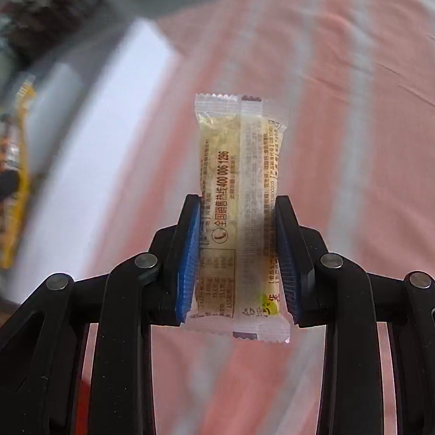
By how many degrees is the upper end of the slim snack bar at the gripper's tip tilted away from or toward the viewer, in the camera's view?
away by 8°

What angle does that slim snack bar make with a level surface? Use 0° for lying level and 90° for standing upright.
11°

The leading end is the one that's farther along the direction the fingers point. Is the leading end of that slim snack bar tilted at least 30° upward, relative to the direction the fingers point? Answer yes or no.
yes

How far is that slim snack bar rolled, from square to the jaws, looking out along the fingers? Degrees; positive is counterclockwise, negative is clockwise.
-4

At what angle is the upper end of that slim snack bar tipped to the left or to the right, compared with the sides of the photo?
right by 3°

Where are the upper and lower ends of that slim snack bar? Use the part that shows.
(245,95) and (232,341)

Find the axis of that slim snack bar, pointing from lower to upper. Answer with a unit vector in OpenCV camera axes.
[0.07, -0.99, 0.11]

